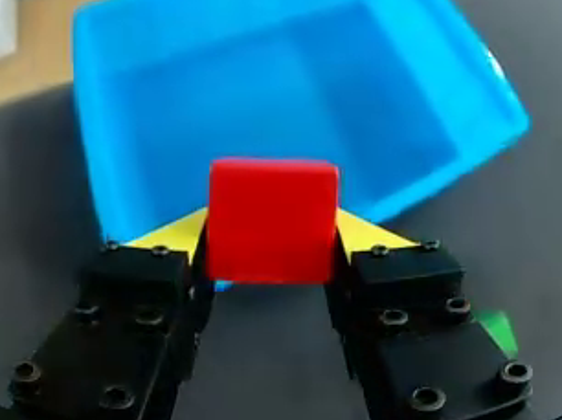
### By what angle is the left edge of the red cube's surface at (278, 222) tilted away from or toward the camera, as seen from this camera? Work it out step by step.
Normal (right, down, forward): [0.04, 0.26, -0.96]
Result: toward by 2°

